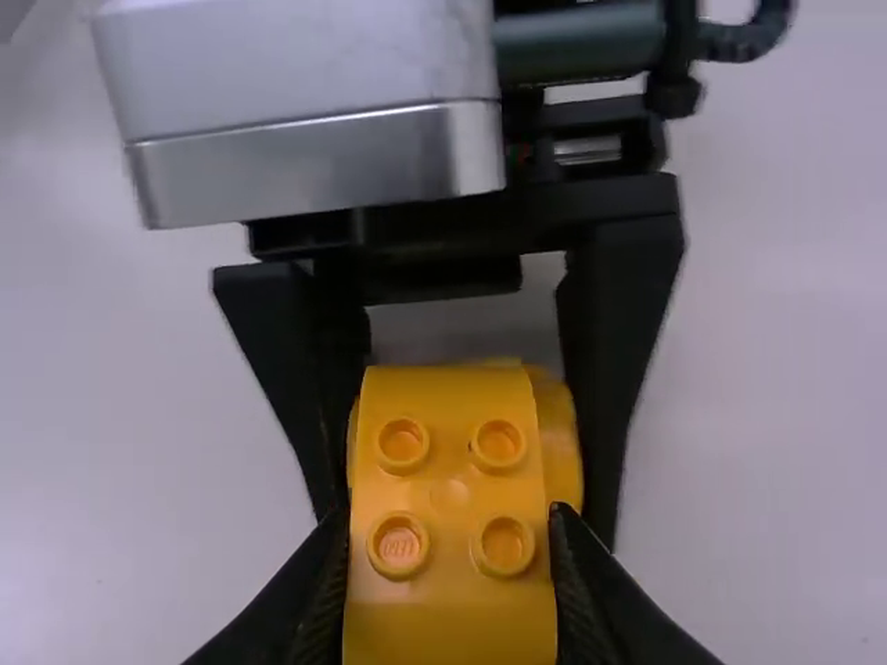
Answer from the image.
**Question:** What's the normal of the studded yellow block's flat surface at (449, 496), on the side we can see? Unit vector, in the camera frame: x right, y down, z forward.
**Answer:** x=-0.01, y=-0.46, z=-0.89

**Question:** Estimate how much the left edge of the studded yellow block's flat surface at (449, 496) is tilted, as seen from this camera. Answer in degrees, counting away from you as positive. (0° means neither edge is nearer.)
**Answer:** 0

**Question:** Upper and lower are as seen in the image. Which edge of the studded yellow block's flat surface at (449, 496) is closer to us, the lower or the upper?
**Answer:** Lower

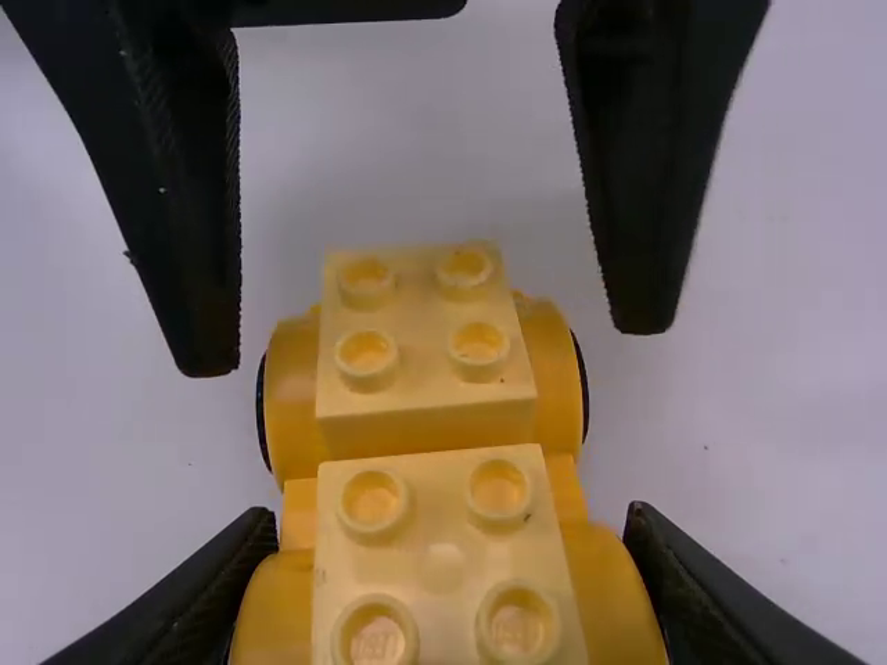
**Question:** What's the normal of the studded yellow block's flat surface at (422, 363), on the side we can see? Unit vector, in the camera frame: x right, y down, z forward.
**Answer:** x=-0.05, y=-0.57, z=-0.82

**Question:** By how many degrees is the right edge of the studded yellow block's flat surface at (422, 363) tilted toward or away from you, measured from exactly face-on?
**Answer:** 5° toward

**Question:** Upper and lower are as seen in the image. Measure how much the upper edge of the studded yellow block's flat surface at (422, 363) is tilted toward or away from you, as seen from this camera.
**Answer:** 32° away

